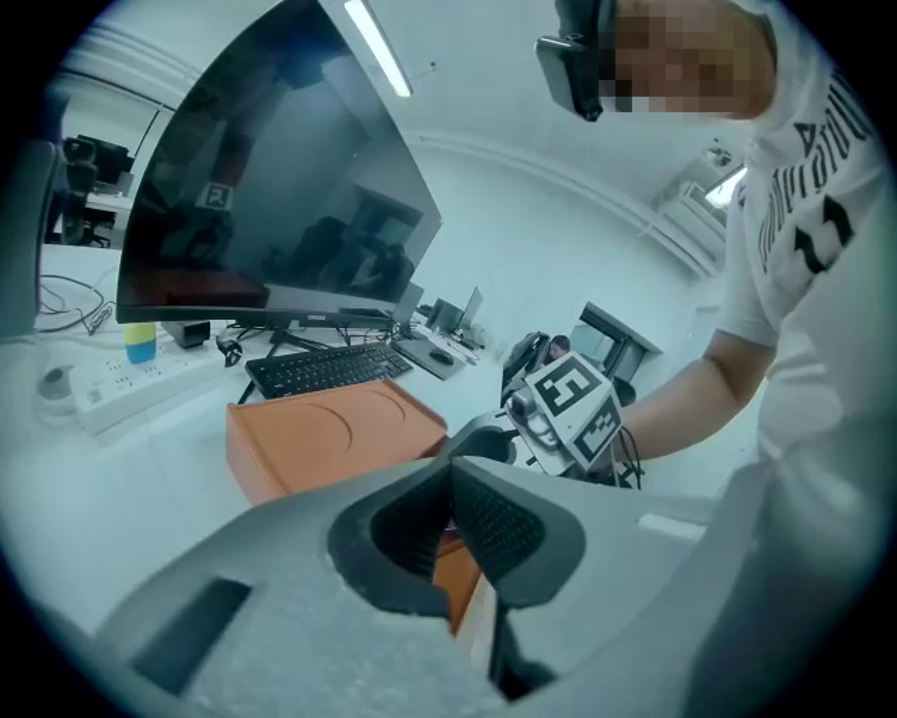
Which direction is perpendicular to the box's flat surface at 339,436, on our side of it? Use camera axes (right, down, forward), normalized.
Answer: [0.50, -0.83, -0.23]
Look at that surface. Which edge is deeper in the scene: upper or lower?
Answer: The upper edge
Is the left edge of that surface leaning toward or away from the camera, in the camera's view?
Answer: Toward the camera
